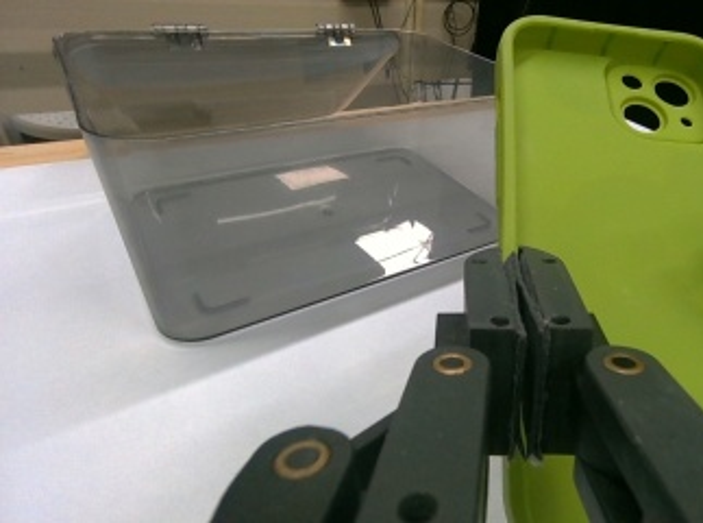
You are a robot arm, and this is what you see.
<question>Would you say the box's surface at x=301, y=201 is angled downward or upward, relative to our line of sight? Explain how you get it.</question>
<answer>Normal (right, down, forward): x=0.44, y=0.52, z=-0.73
Result: Downward</answer>
